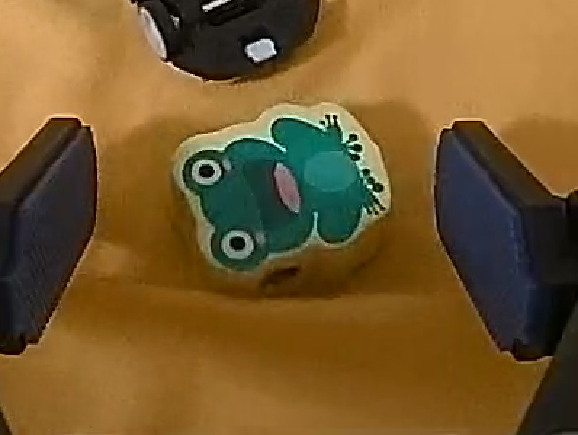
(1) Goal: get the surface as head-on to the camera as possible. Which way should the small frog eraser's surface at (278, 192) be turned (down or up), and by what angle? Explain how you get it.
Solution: Normal (right, down, forward): (0.09, -0.40, -0.91)
Result: Turn it down by 25°
